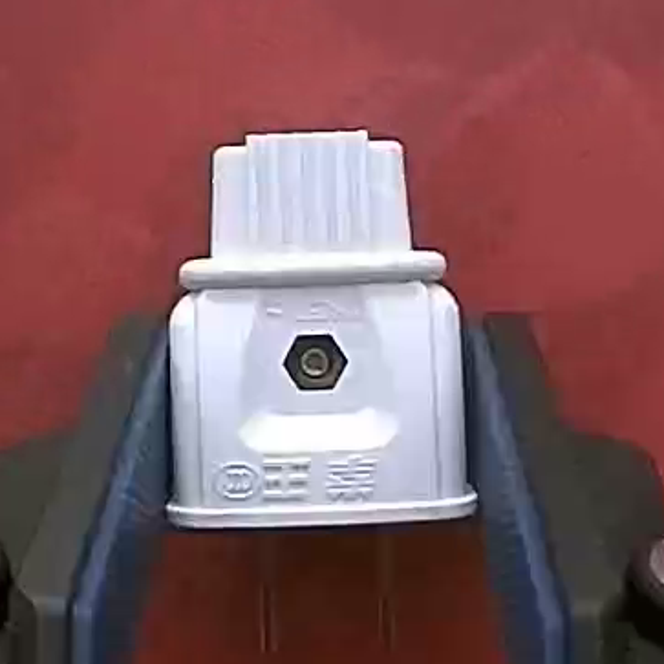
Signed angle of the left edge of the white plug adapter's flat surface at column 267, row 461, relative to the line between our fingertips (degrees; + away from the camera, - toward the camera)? 3
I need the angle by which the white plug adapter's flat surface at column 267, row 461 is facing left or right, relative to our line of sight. 5 degrees left.
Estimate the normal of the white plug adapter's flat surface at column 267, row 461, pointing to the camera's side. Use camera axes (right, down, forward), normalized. [-0.04, -0.18, -0.98]
